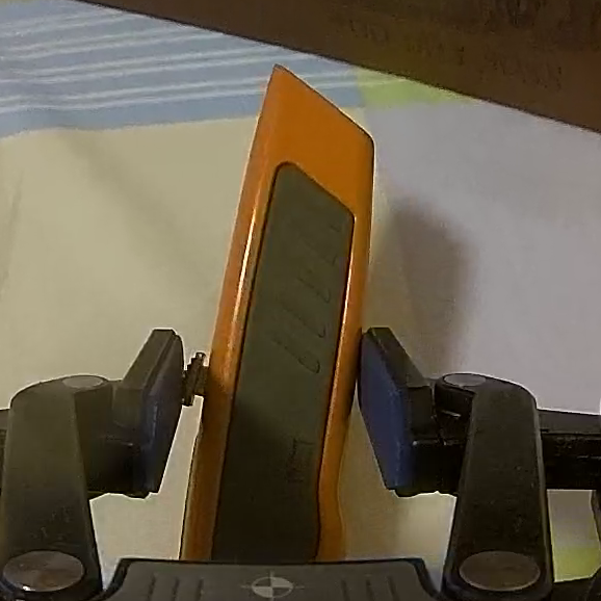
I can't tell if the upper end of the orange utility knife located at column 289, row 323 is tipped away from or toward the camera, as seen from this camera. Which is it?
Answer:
Away
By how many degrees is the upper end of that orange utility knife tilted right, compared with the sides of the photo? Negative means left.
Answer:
12
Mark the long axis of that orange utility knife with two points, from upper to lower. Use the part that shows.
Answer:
column 339, row 77 and column 235, row 567
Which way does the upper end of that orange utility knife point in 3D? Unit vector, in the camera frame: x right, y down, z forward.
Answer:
(0.18, -0.91, 0.38)
